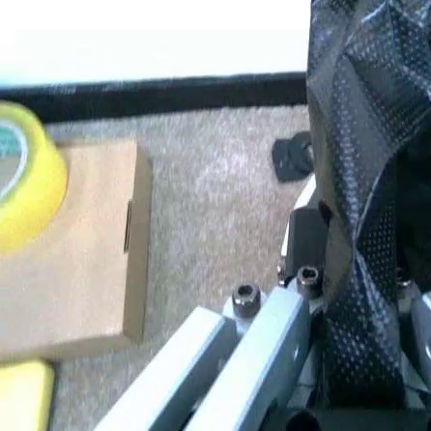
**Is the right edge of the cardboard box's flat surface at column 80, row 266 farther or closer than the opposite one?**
closer

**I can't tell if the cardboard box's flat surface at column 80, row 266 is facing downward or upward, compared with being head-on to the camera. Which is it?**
up

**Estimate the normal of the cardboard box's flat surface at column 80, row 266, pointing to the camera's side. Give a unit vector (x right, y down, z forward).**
[-0.09, -0.44, -0.89]

